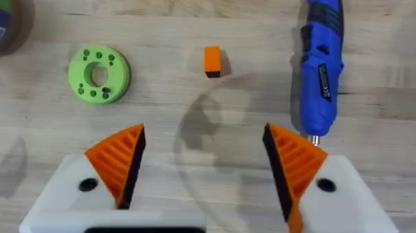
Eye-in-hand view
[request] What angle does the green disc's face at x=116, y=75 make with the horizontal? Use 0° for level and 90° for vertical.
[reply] 0 deg
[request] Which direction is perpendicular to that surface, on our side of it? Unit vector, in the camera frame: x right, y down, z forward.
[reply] x=-0.05, y=0.07, z=-1.00
